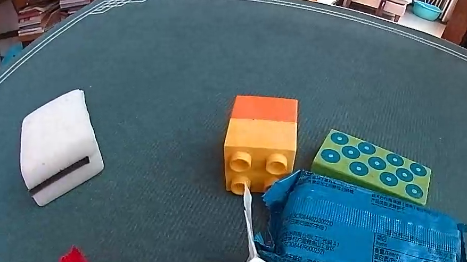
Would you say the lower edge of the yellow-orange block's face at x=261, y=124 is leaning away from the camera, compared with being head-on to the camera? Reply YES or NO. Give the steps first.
Normal (right, down, forward): (-0.02, -0.74, -0.67)
Result: NO

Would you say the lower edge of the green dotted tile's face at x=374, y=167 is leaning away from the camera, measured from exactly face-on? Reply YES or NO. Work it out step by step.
Normal (right, down, forward): (-0.03, -0.76, -0.65)
Result: NO

